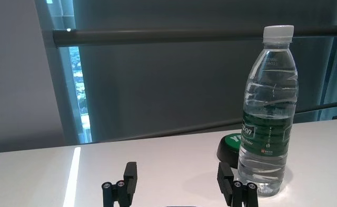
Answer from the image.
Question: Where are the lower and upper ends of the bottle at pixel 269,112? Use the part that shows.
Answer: 258,195 and 279,25

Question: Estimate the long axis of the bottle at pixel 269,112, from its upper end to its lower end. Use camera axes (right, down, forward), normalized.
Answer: x=0.01, y=0.98, z=0.21

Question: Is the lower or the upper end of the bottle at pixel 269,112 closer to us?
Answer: Upper

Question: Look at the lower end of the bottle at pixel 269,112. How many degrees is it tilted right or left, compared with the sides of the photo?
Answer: 7 degrees left

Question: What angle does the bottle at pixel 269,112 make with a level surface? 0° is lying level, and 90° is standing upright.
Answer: 84 degrees

